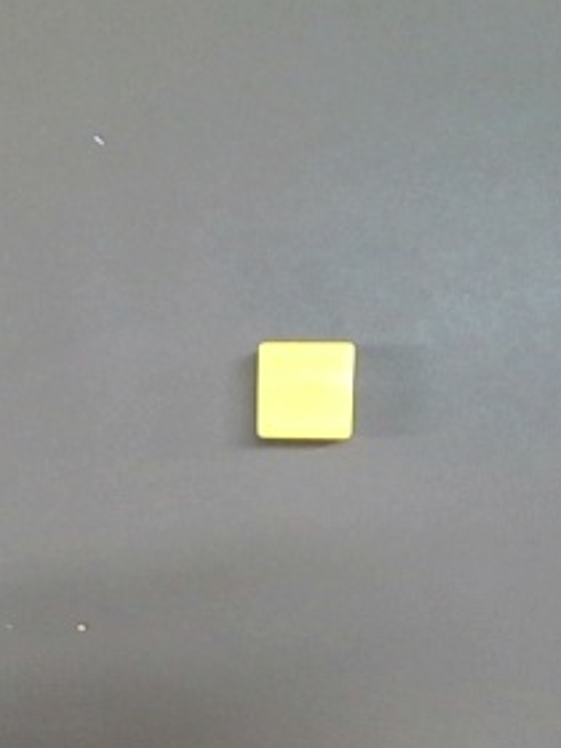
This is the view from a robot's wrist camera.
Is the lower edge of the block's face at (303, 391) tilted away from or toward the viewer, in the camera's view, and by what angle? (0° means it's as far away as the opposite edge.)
3° toward
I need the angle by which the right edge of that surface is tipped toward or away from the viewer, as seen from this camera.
4° toward
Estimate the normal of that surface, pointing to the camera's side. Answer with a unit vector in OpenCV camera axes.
x=-0.10, y=-0.07, z=-0.99
